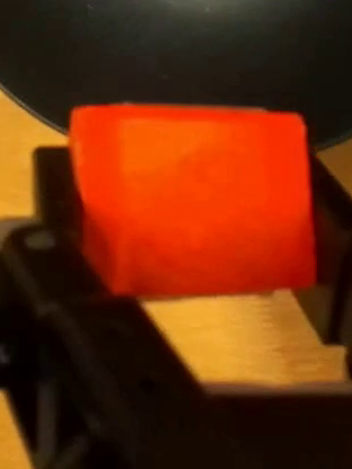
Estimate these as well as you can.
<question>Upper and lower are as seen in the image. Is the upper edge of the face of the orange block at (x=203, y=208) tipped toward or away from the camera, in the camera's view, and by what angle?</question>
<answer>4 degrees away</answer>
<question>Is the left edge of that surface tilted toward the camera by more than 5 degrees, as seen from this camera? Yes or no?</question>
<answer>yes</answer>
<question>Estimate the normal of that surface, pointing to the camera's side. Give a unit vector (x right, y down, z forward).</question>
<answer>[0.31, -0.04, -0.95]</answer>
